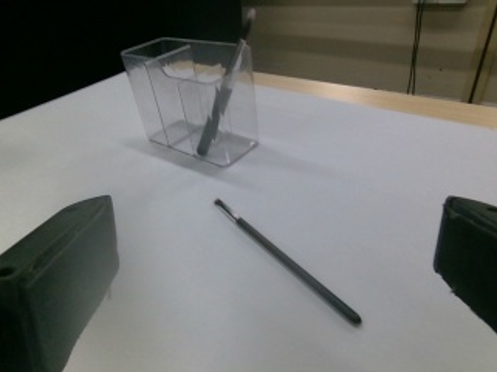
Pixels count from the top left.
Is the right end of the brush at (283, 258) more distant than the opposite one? no
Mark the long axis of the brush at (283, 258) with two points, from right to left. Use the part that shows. (360, 324) and (214, 200)
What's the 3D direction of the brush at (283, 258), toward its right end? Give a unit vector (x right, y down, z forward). (0.60, 0.42, -0.68)
